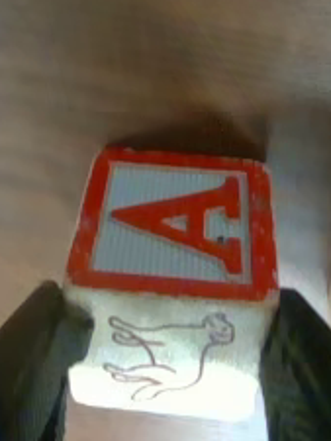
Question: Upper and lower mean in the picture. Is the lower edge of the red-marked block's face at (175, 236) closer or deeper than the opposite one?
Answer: closer

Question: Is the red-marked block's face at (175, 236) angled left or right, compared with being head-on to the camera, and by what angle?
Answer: 4 degrees right

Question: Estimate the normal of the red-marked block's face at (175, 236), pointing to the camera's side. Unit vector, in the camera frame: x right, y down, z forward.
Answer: x=0.05, y=-0.64, z=-0.77

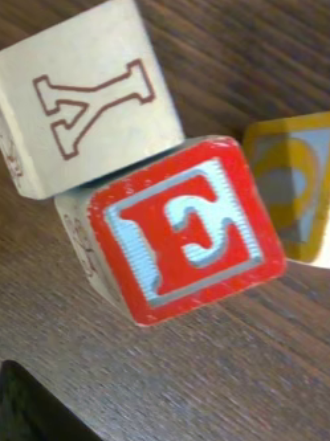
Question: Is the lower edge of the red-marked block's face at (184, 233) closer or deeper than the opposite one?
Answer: deeper

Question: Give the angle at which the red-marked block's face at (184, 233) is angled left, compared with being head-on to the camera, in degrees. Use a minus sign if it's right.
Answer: -26

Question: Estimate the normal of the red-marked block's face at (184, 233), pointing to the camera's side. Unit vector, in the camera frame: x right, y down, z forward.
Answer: x=0.40, y=0.11, z=-0.91

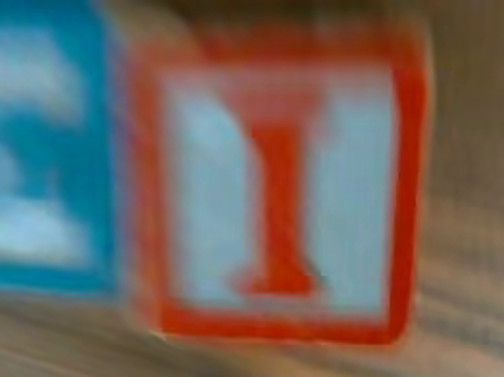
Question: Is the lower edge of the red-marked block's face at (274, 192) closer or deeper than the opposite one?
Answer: deeper

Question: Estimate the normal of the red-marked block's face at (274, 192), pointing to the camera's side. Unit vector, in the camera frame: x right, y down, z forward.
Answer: x=-0.21, y=0.14, z=-0.97

